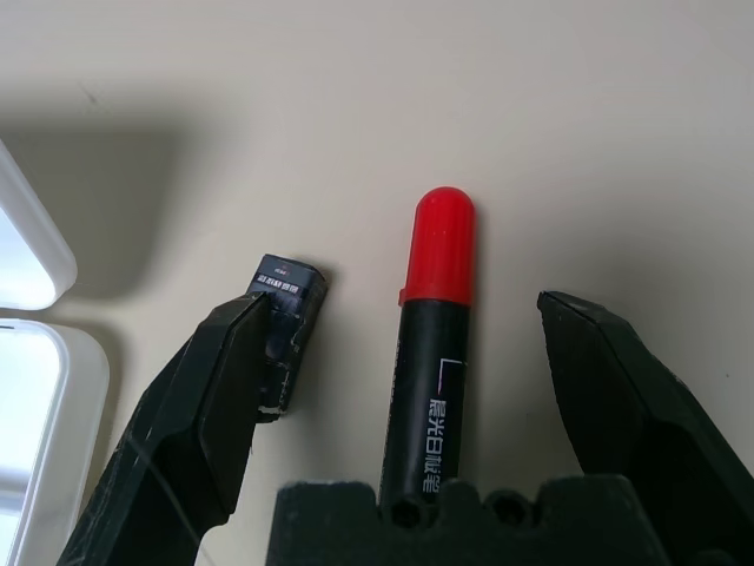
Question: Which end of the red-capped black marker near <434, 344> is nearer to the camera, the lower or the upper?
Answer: lower

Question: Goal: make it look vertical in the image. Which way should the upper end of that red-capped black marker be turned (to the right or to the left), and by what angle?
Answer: turn it left by 4 deg

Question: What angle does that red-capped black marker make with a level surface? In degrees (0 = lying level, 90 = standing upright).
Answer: 3 deg

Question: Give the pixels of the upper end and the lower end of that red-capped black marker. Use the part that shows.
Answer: <446, 187> and <421, 513>

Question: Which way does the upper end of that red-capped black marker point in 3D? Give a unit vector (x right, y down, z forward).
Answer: [0.11, -0.95, 0.29]

